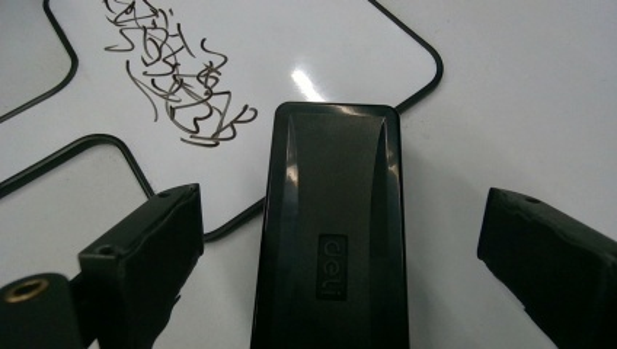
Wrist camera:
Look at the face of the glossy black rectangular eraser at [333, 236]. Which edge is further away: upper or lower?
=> the upper edge
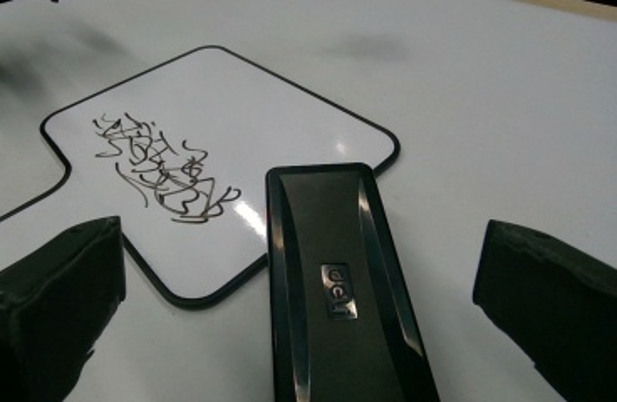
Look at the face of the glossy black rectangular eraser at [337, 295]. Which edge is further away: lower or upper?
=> the upper edge
